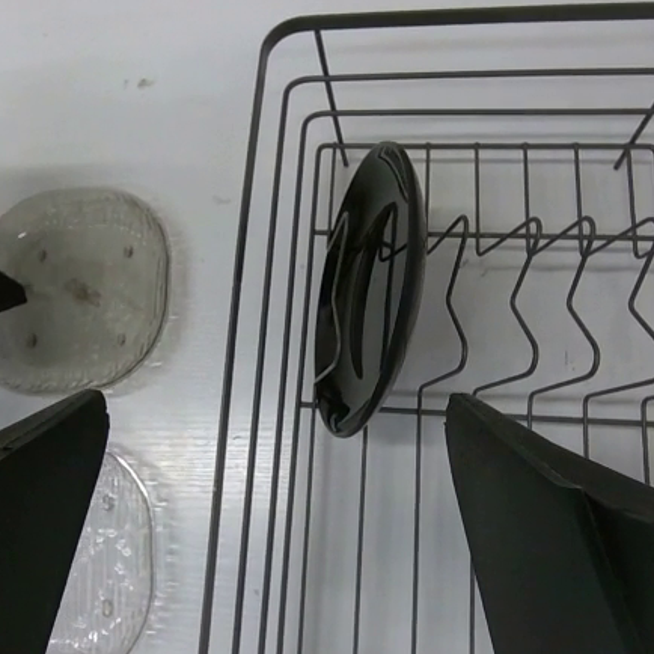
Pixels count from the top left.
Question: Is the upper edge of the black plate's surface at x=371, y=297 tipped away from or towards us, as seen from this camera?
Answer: Away from us.

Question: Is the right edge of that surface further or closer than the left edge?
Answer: Closer.

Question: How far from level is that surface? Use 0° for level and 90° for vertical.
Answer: 68 degrees.

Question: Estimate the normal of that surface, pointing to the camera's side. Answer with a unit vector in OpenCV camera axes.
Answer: (-0.95, -0.12, -0.27)

